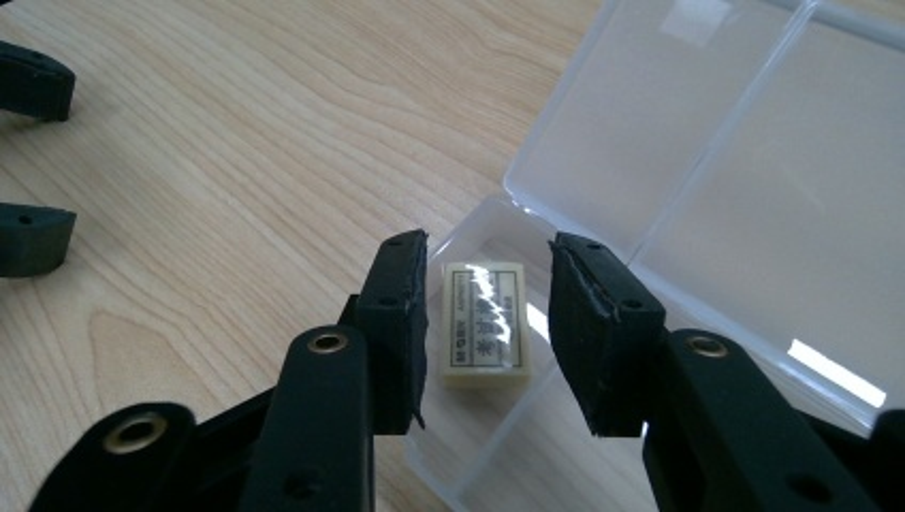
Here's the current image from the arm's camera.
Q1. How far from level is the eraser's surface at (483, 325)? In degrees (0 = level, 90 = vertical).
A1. 2°

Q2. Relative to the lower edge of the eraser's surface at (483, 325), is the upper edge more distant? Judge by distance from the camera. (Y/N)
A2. Y

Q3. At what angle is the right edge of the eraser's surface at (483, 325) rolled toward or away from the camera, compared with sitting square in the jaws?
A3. 2° toward

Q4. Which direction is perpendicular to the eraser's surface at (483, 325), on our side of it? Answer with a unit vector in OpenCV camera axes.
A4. (-0.02, -0.50, -0.87)

